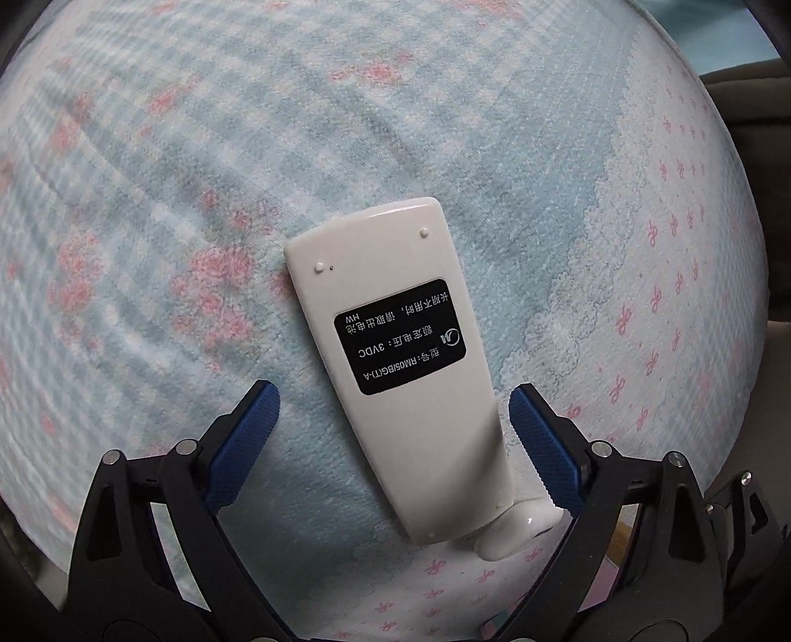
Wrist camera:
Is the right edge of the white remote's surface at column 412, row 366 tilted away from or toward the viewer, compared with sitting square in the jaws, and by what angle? away by 9 deg
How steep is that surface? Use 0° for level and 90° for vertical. 2 deg
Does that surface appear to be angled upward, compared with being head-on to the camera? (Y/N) N
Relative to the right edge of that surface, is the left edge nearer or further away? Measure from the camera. nearer
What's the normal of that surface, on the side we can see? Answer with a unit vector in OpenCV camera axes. x=0.17, y=0.16, z=-0.97
